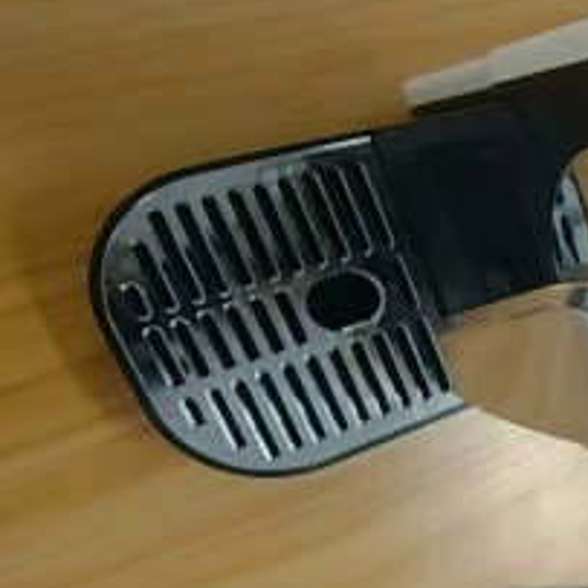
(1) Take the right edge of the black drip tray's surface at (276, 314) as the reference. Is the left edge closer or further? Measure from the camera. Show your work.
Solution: Normal (right, down, forward): x=0.18, y=0.10, z=-0.98
Result: closer
